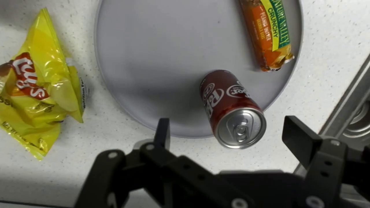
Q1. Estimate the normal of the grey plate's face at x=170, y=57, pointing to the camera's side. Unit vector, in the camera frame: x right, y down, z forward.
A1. x=0.08, y=0.46, z=-0.89

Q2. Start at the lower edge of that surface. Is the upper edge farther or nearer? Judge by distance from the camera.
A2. Nearer.

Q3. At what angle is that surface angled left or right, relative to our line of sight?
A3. Right by 1°.

